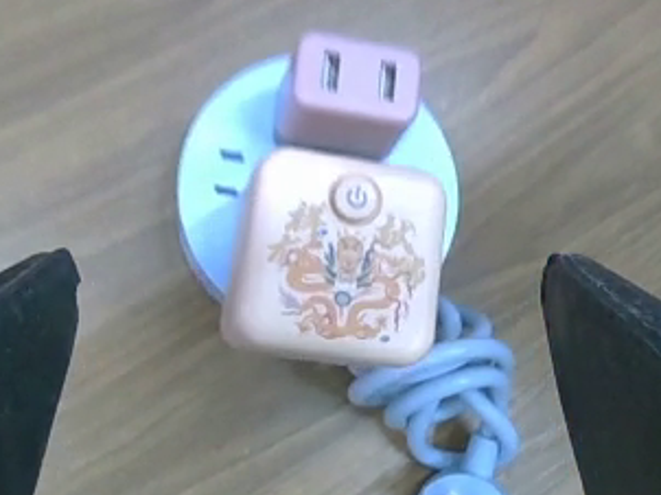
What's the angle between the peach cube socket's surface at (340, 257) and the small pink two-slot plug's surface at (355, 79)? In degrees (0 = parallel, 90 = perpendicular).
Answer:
6°
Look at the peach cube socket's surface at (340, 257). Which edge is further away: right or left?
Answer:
the right edge
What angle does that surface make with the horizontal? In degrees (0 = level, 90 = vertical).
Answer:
3°
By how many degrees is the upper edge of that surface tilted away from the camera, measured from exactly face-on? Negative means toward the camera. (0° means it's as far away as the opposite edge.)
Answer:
8
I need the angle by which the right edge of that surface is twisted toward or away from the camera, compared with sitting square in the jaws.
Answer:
13° away from the camera
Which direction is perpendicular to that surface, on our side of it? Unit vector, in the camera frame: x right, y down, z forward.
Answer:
(0.21, -0.14, -0.97)
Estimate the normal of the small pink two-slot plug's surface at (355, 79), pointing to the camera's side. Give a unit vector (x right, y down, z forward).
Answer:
(0.18, -0.24, -0.95)
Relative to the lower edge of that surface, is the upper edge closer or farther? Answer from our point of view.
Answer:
farther
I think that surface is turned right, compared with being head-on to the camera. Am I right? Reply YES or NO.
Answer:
YES
